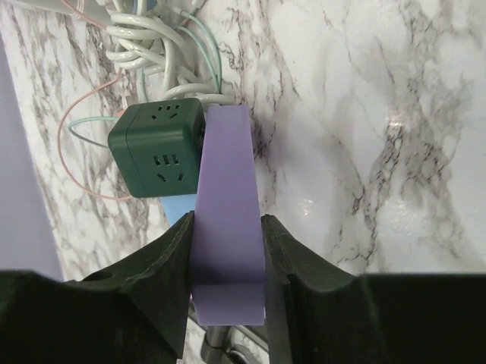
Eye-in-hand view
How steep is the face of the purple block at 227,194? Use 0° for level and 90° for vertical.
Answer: 69°
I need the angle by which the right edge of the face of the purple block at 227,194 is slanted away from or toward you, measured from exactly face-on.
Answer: 6° toward me
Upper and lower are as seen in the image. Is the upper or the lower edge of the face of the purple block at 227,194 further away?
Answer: the upper edge
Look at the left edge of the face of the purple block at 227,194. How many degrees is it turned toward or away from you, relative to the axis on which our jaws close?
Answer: 1° away from me
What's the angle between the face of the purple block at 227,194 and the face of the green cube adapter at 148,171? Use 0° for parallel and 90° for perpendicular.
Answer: 87°
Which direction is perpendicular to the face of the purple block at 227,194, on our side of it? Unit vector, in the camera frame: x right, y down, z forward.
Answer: (-0.03, -0.76, -0.65)
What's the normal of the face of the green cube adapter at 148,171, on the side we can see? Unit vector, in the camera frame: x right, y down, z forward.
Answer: (-0.03, 0.61, -0.79)
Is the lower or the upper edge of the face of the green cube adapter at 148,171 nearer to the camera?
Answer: the upper edge
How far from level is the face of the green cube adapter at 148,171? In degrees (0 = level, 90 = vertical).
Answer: 39°
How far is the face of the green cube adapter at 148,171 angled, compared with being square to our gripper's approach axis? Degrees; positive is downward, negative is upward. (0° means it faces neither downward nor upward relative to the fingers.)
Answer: -12
